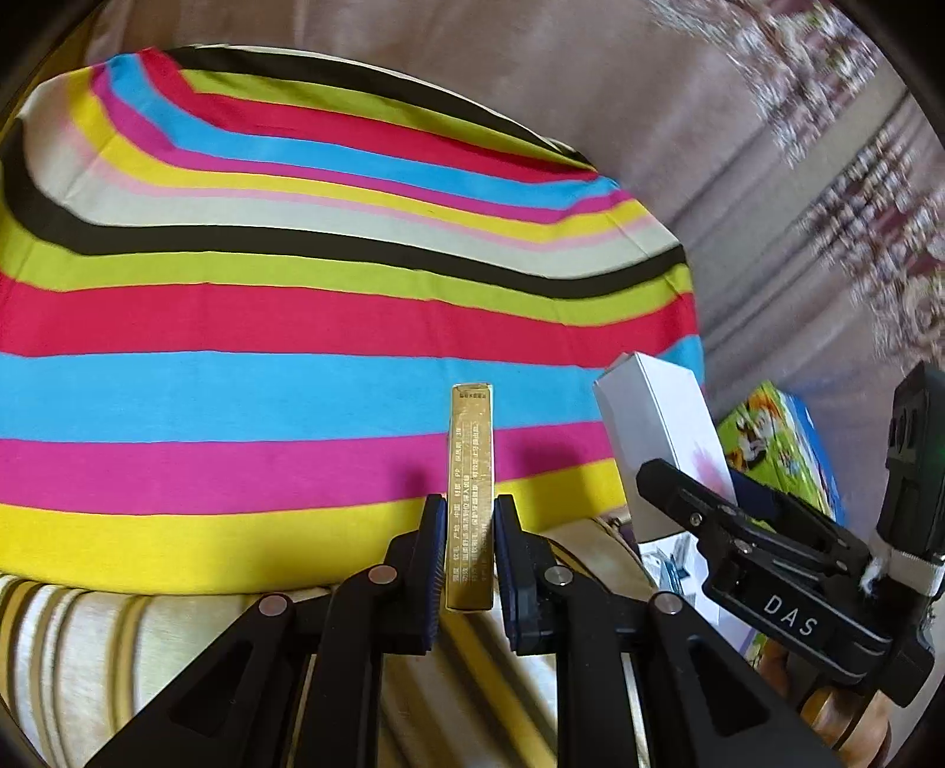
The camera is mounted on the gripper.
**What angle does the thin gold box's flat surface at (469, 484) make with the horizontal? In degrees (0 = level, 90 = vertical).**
33 degrees

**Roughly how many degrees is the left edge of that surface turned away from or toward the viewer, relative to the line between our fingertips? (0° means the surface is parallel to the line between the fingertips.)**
away by 6 degrees

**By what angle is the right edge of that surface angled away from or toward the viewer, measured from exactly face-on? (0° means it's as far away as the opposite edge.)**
toward by 5 degrees

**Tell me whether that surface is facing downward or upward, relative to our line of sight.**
up

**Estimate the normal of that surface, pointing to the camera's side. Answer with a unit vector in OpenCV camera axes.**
[-0.07, -0.50, -0.86]

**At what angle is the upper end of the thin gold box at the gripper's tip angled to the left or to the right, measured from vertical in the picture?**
right by 1 degree

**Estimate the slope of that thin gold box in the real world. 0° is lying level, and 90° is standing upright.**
7 degrees

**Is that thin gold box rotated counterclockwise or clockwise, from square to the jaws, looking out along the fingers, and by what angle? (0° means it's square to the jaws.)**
CW by 2 degrees

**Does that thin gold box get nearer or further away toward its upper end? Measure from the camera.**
further away

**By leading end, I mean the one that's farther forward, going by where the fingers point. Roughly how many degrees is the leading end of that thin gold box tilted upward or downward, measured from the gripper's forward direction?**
up by 48 degrees

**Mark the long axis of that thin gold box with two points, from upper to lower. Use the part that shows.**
(472, 383) and (467, 611)

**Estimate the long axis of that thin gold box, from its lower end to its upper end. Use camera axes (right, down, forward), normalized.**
[0.02, -0.86, 0.51]

